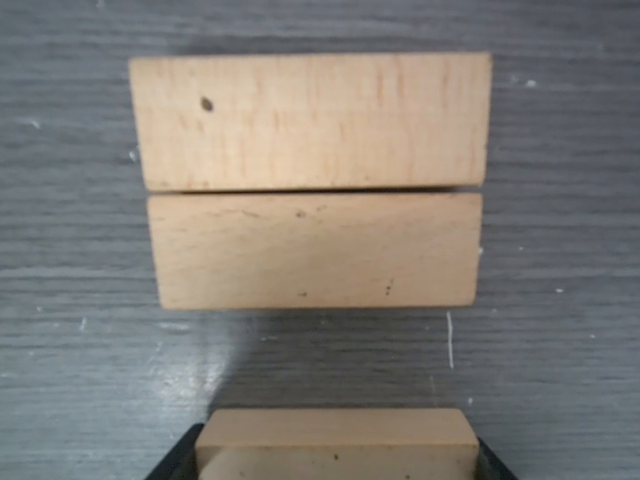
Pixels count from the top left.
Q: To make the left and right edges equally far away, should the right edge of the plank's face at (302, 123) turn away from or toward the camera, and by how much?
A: Turn it away from the camera by 8 degrees.
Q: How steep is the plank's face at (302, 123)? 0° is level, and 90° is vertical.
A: 1 degree.
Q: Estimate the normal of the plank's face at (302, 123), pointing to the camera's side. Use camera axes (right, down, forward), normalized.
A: [-0.09, 0.08, -0.99]
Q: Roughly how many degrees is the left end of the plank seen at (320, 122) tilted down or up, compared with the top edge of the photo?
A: Down by 1 degree.
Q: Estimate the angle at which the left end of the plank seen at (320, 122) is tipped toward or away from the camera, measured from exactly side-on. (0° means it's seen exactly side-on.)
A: Away by 5 degrees.
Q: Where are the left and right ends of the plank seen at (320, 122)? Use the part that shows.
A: (130, 125) and (492, 120)
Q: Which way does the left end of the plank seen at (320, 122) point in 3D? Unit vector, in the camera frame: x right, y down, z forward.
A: [-1.00, 0.02, 0.09]
